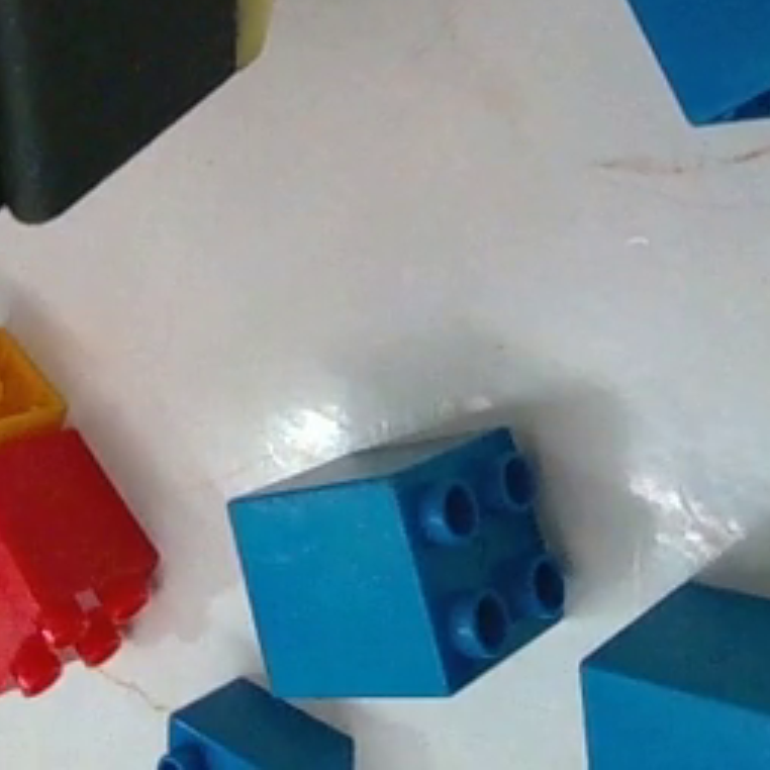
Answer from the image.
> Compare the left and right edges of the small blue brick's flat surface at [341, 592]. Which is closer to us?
The right edge.
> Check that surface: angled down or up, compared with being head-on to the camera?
Down.
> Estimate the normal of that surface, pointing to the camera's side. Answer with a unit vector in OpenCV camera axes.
(-0.63, 0.22, -0.75)
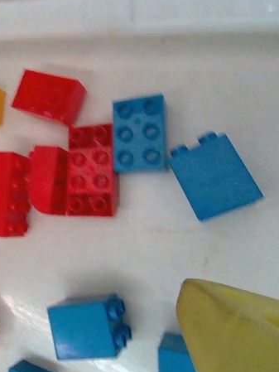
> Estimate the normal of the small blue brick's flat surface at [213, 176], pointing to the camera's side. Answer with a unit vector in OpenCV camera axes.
(-0.16, -0.11, -0.98)
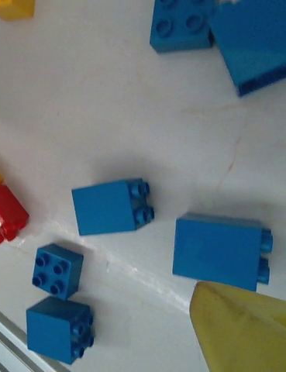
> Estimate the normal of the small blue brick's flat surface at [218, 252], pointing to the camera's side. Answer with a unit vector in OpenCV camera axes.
(-0.28, 0.04, -0.96)
